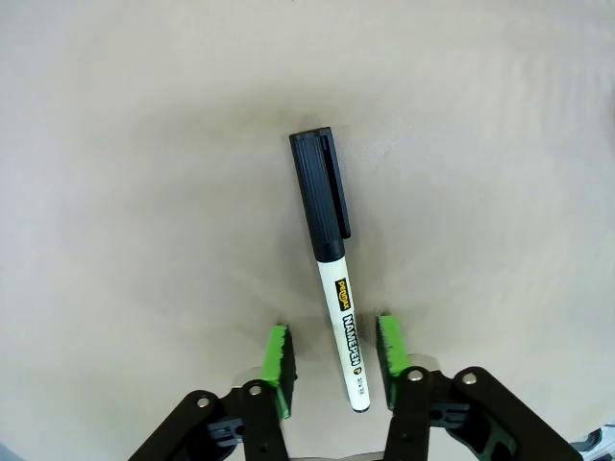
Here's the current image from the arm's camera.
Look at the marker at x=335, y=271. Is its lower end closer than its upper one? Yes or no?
no
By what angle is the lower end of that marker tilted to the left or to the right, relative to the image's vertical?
to the right by 10 deg
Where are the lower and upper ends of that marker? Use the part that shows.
x=358, y=412 and x=309, y=130
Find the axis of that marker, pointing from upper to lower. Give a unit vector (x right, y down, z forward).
[0.19, 0.94, 0.30]
